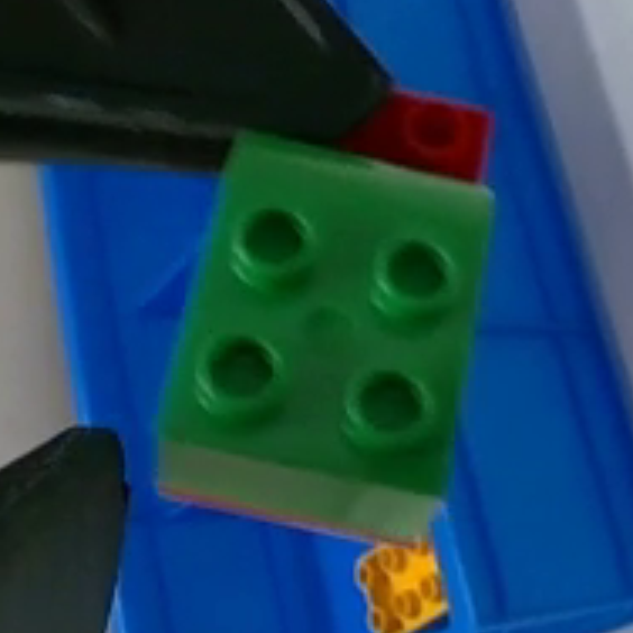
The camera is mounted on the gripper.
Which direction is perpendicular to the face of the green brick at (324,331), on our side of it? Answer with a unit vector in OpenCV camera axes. (0.00, -0.31, -0.95)
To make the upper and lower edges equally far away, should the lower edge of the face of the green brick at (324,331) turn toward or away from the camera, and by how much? Turn it away from the camera by 17°.
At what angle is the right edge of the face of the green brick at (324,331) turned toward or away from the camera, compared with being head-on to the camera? 0°.
